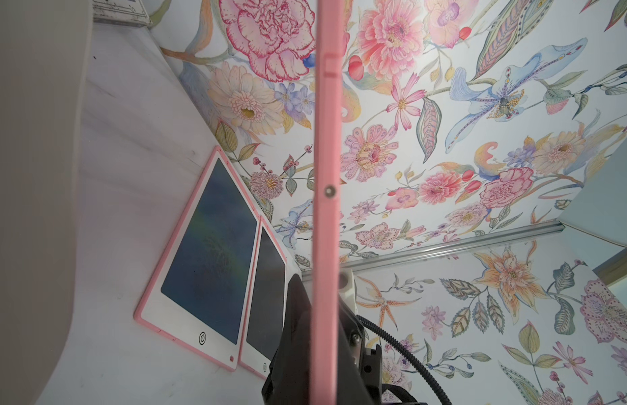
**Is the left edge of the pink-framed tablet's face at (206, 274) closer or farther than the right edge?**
closer

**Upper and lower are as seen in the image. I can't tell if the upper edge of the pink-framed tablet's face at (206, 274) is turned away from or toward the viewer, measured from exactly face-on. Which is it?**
away from the viewer

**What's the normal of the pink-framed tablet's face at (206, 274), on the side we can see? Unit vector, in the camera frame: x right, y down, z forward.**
x=0.97, y=-0.21, z=-0.13

